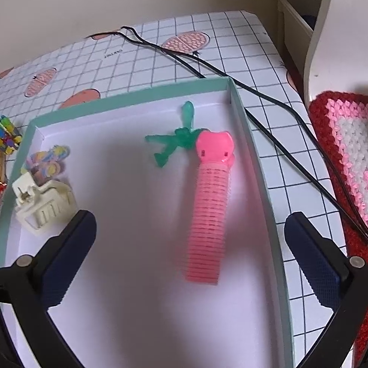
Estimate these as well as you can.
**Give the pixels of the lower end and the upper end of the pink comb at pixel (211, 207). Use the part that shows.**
(201, 283) and (218, 131)

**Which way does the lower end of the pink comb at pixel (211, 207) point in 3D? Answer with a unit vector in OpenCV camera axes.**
(-0.15, 0.94, -0.31)

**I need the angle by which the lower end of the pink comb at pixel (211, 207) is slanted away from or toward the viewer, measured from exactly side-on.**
Toward by 15 deg.

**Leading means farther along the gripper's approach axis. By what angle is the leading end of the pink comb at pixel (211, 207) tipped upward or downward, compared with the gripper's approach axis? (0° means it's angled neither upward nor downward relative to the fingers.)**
Up by 47 deg.

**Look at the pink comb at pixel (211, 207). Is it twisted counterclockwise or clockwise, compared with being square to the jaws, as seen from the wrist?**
CW.

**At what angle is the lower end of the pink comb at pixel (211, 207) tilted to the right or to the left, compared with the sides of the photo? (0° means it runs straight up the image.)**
Left by 6 deg.

